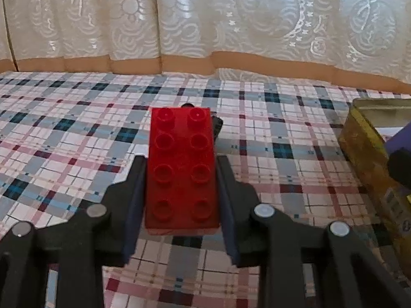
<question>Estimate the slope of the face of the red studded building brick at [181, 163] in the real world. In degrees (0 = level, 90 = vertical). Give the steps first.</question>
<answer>Normal (right, down, forward): (0.09, -0.47, -0.88)
Up: (0.04, -0.74, -0.67)
Result: 20 deg</answer>
